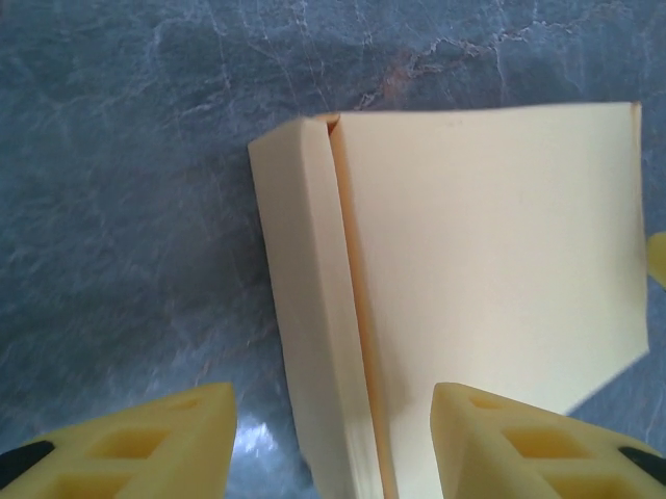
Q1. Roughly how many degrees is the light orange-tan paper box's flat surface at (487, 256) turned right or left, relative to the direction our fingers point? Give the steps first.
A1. Normal (right, down, forward): (0.53, 0.03, -0.85)
Fingers: (0.00, -0.43, 0.90)
Result: 35 deg right

